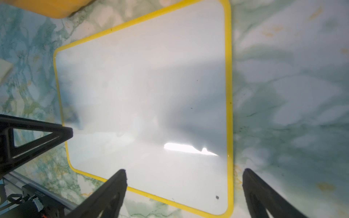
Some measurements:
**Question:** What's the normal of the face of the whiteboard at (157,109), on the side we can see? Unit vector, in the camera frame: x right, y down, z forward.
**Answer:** x=-0.41, y=0.12, z=-0.91

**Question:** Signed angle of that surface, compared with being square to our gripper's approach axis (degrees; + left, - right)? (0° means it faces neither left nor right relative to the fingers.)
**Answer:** 23

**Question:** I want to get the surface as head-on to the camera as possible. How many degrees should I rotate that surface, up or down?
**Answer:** turn it 8° up

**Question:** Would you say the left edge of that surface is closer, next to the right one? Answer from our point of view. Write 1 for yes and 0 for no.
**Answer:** 0

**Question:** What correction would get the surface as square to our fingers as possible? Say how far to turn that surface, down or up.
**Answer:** turn it 20° down

